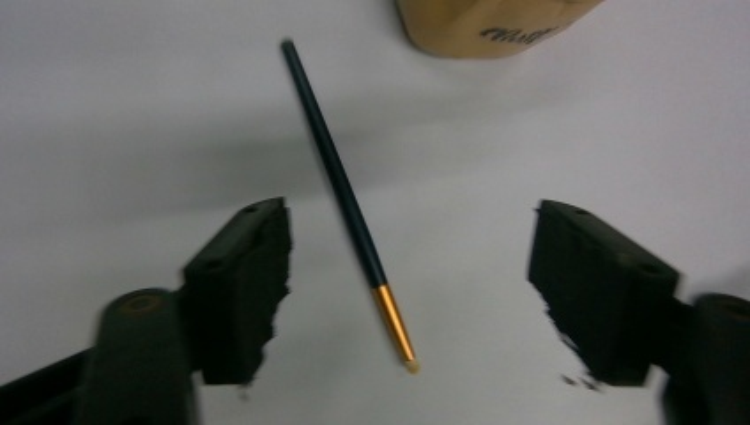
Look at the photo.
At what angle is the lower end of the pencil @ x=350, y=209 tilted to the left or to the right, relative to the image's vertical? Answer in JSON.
{"direction": "right", "degrees": 21}
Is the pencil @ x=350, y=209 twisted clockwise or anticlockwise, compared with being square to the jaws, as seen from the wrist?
Anticlockwise.
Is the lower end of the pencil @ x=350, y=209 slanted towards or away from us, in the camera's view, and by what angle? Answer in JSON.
{"direction": "away", "degrees": 4}
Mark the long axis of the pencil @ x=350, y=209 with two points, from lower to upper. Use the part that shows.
x=414, y=373 and x=284, y=40
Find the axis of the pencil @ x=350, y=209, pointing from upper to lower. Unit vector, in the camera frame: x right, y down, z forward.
x=0.36, y=0.93, z=0.09
